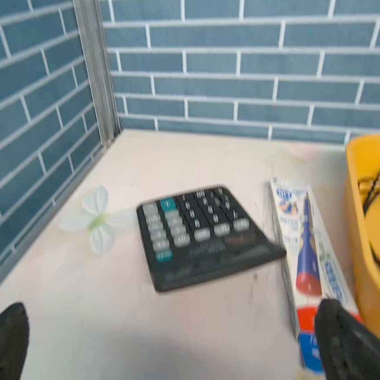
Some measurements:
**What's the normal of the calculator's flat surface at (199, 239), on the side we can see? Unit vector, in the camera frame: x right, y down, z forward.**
x=-0.07, y=-0.85, z=-0.51

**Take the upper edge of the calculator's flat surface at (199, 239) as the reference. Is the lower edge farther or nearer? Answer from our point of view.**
nearer

